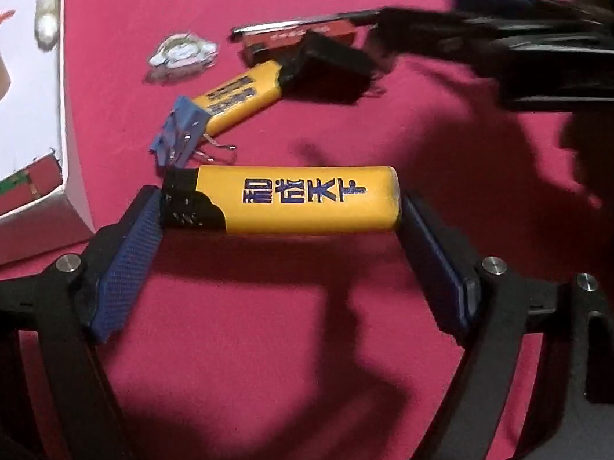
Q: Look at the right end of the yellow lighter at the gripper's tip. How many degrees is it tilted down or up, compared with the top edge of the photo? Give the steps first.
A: Ends: right column 400, row 198; left column 161, row 196
Result: 0°.
